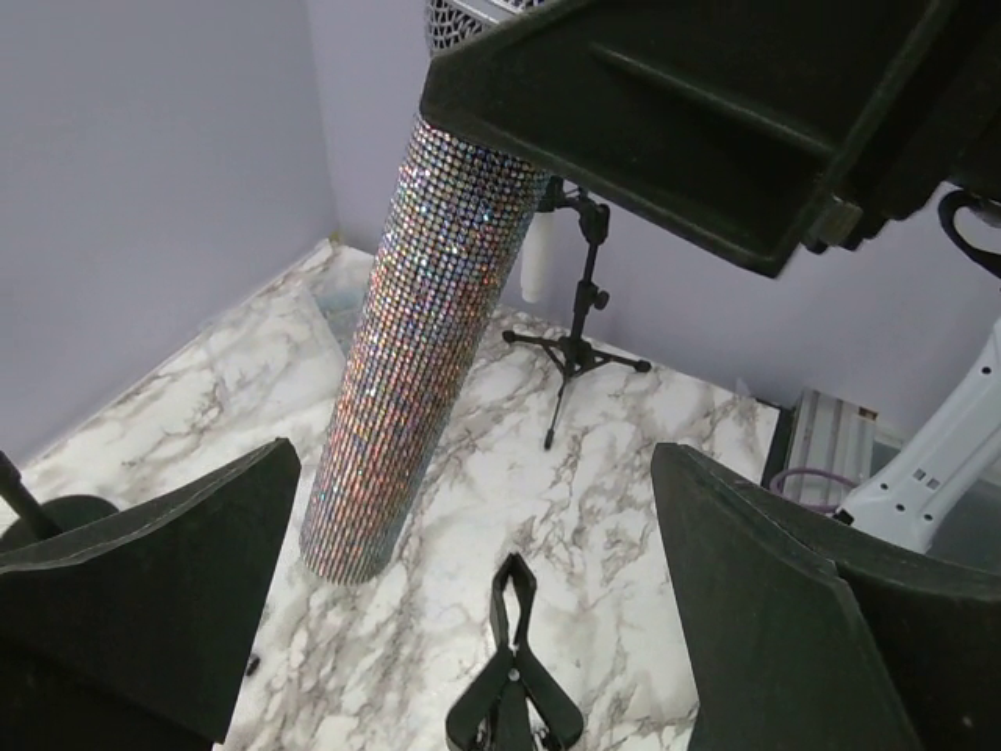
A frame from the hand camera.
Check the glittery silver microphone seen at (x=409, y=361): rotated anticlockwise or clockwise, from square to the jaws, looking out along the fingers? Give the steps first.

Ends: upper (x=482, y=142); lower (x=335, y=582)
Axis, lower to upper (right, down, forward): [0.34, -0.77, -0.53]
Fingers: [0.00, -0.76, 0.65]
Result: Clockwise

